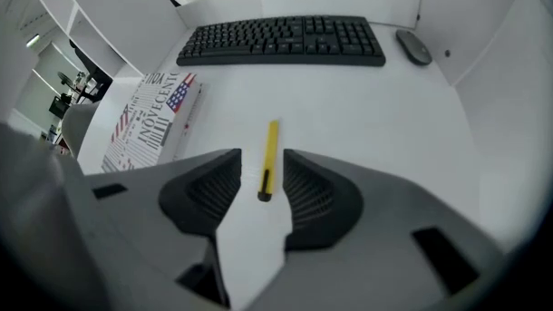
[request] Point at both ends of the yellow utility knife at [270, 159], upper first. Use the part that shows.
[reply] [274, 119] and [265, 201]
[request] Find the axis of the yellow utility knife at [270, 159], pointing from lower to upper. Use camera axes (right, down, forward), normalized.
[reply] x=0.10, y=-0.99, z=0.11
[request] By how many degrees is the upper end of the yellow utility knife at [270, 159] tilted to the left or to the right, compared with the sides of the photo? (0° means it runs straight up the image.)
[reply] 6 degrees right
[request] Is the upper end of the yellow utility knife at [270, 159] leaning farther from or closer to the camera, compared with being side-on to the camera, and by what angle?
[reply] 5 degrees farther
